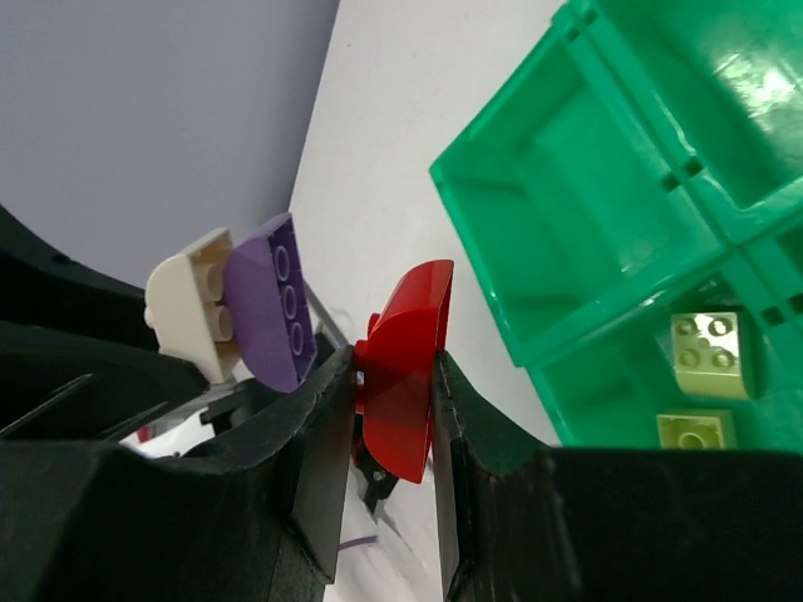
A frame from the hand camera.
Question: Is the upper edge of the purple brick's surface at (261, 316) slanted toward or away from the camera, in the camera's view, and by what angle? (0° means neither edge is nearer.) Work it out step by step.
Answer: Normal (right, down, forward): [-0.01, 0.43, -0.90]
Result: Toward the camera by 28 deg.

